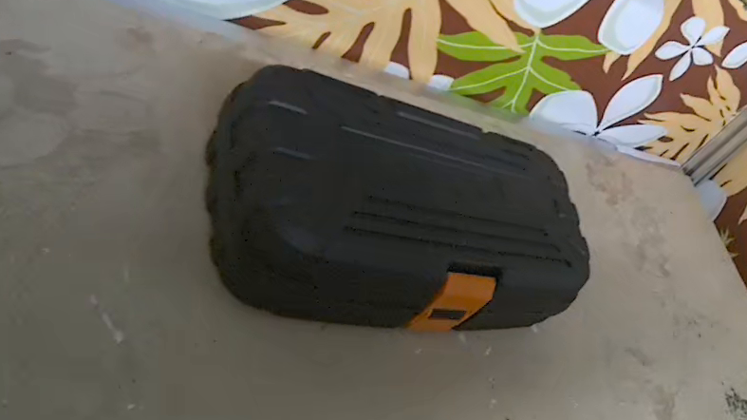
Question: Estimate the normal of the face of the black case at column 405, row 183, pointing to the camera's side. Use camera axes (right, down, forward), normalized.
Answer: x=0.49, y=-0.55, z=-0.67

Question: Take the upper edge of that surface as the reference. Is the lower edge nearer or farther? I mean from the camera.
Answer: nearer

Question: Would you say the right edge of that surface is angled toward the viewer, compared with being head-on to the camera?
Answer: no

